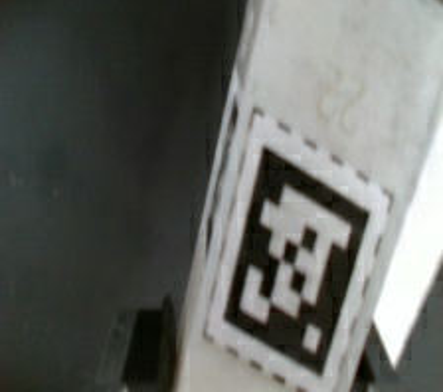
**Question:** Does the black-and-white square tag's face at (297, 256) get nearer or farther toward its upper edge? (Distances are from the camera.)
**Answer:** nearer

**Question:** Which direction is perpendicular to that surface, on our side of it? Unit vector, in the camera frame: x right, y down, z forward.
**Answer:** (-0.03, 0.32, -0.95)

